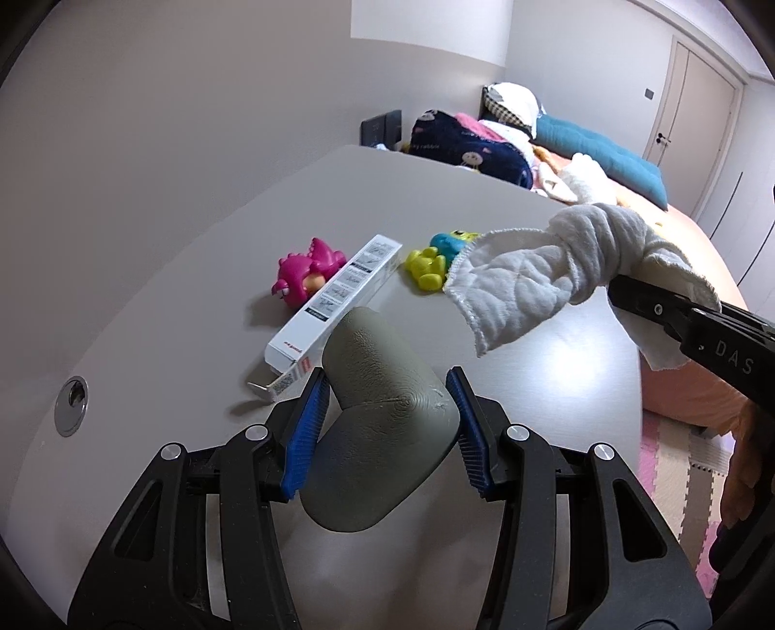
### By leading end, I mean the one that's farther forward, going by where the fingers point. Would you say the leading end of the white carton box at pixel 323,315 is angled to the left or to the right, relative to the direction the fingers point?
right

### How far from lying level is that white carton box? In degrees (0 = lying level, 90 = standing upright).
1°

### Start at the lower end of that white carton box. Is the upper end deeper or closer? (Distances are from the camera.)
deeper

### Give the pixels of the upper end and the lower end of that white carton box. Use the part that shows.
395,239 and 255,393

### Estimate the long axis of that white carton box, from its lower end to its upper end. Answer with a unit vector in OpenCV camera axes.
(0.50, -0.66, 0.56)

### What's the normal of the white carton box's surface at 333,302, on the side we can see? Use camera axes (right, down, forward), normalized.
(0.07, -0.62, -0.78)

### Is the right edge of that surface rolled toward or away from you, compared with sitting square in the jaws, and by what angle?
away by 4°

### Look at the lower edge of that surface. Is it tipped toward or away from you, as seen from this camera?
toward

